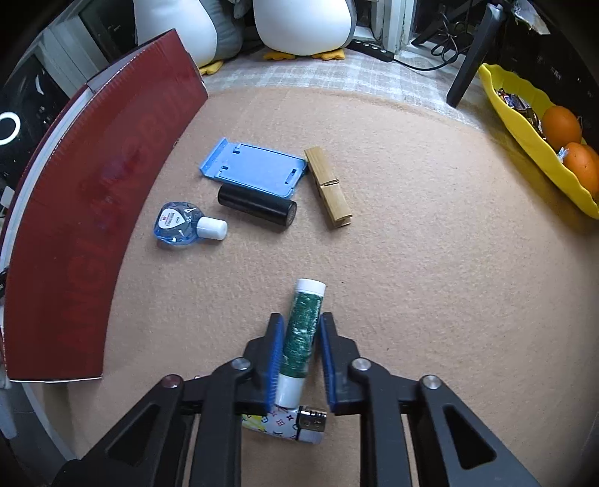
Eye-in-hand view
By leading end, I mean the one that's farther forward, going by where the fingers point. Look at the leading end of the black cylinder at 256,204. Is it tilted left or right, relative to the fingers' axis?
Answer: Left
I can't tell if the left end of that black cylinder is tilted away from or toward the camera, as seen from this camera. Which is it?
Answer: Away
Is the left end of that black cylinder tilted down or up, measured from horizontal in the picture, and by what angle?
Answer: Up by 19 deg
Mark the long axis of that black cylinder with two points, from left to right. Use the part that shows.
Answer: 218,191 and 294,218
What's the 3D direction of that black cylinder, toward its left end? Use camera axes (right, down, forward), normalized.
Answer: [-0.91, -0.37, 0.21]
